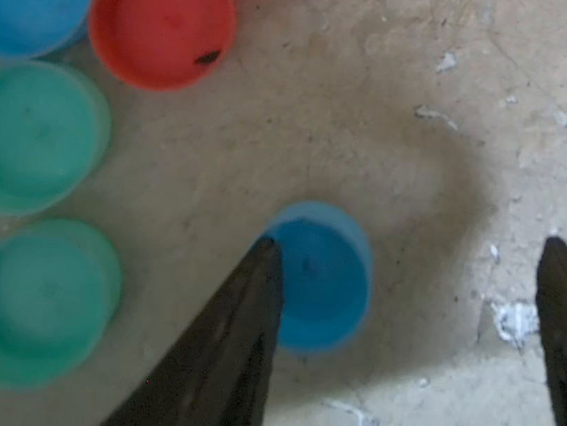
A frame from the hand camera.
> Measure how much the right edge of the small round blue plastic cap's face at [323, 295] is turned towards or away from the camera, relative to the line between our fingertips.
10 degrees away
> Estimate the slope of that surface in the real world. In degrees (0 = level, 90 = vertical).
9 degrees
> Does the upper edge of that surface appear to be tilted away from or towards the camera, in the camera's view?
towards
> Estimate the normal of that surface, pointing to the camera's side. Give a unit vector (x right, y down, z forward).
[-0.09, 0.19, -0.98]
